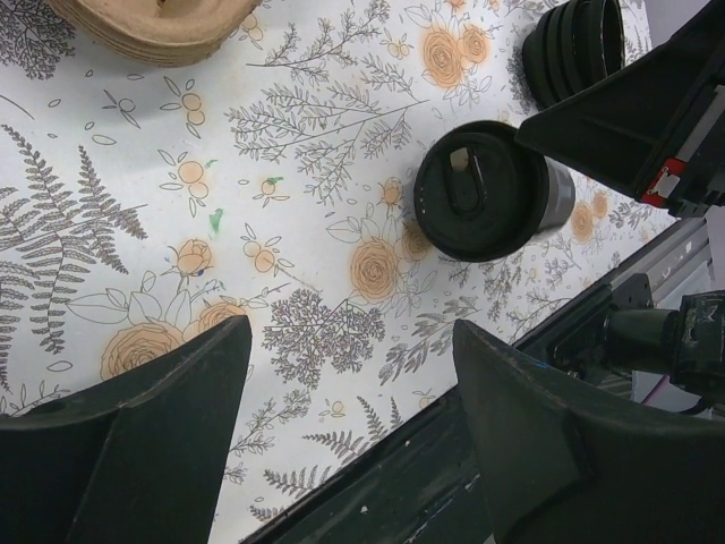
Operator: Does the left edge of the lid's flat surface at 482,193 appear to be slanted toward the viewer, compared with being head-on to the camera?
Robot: Nope
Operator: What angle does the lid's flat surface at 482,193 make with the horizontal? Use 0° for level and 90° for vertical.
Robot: 63 deg
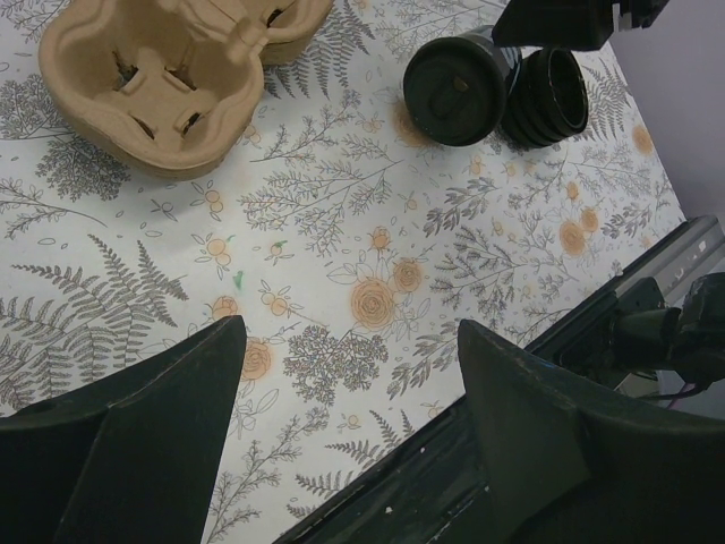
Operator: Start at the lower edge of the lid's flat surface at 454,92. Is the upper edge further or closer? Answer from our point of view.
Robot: Closer
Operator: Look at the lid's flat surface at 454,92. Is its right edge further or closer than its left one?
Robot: Closer
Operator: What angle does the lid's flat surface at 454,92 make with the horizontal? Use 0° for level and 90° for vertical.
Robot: 70 deg
